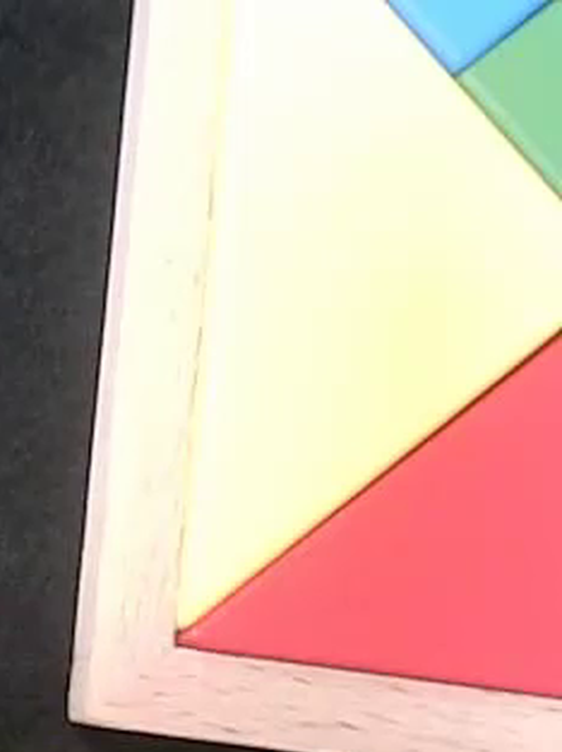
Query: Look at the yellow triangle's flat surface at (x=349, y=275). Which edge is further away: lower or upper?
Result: The upper edge
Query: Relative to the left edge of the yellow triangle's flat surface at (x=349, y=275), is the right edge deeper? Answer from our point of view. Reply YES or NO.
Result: YES
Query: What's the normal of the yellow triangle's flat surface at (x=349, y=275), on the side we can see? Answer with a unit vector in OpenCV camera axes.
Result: [0.39, -0.25, -0.89]
